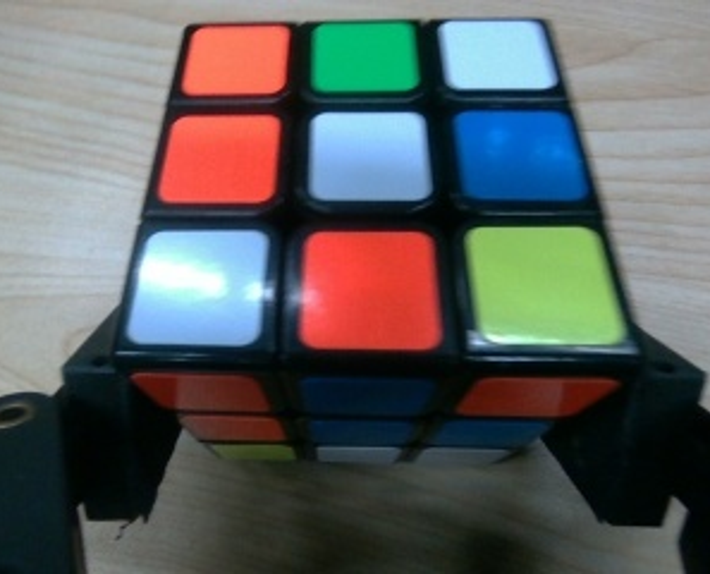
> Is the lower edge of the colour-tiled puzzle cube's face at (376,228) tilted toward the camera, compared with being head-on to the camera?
yes
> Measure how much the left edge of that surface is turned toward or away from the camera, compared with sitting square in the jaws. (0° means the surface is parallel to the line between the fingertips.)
3° away
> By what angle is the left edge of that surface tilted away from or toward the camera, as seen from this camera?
5° toward
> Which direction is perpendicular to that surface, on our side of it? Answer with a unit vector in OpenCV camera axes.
[0.05, -0.39, -0.92]
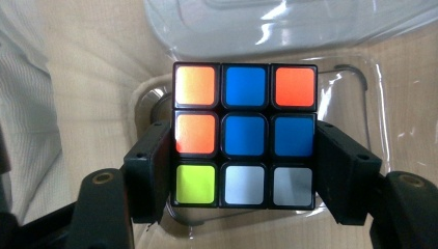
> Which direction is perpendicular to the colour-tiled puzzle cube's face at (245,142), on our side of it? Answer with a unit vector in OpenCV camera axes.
[-0.01, -0.01, -1.00]
